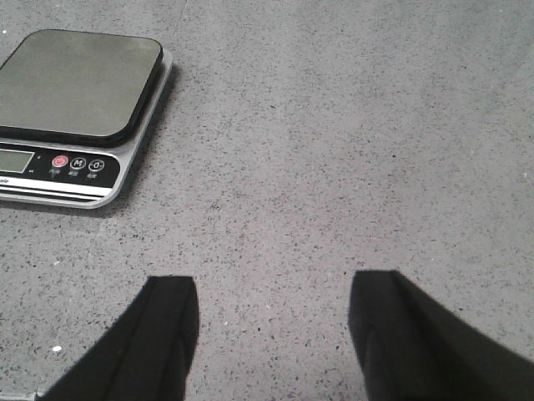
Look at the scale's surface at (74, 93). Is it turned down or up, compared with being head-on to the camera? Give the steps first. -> Normal (right, down, forward): [0.04, -0.59, -0.81]
Result: Up.
